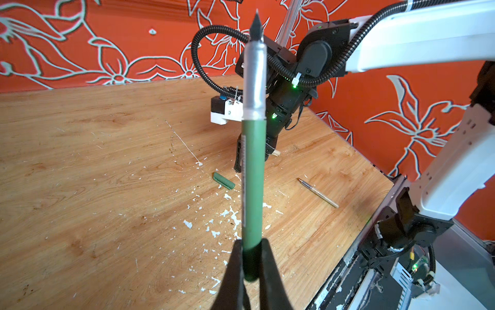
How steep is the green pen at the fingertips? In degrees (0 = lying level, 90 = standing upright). 50°
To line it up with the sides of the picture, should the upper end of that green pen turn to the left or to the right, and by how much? Turn it 1° to the left
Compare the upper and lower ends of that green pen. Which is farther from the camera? The lower end
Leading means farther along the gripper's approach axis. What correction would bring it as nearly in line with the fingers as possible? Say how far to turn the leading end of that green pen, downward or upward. Turn it 72° downward
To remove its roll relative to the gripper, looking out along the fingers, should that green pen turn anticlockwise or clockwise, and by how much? Turn it 1° anticlockwise
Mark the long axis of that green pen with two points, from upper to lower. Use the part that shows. (256, 11) and (251, 281)
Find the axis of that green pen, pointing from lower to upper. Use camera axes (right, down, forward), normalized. x=0.01, y=-0.98, z=-0.17
